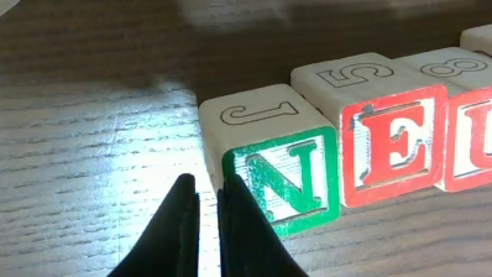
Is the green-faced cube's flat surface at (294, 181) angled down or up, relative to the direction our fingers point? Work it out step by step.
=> Normal (right, down, forward): x=0.29, y=0.43, z=-0.85
Fingers: x=-0.08, y=-0.61, z=0.79
Result: Up
